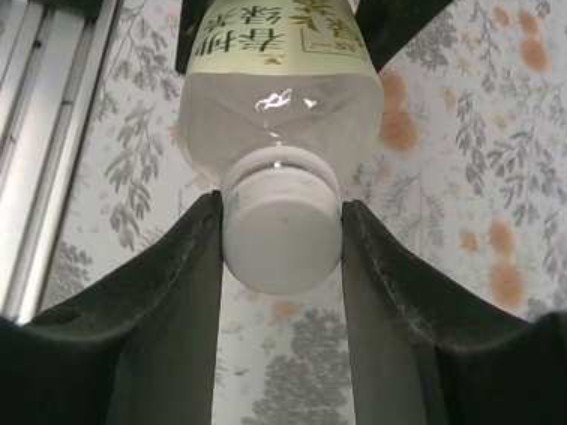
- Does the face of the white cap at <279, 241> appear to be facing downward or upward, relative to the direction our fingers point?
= Upward.
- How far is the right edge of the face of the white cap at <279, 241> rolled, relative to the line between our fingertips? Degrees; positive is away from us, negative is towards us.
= 3
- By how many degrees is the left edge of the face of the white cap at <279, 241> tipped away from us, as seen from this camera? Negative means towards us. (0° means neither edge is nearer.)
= -2
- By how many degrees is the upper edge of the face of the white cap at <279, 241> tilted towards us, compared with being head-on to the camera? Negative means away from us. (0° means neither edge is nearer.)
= 34
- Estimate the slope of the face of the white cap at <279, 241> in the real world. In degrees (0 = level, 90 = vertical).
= 48 degrees.
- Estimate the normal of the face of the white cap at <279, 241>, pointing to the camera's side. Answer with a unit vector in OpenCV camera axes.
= [0.03, 0.52, -0.85]
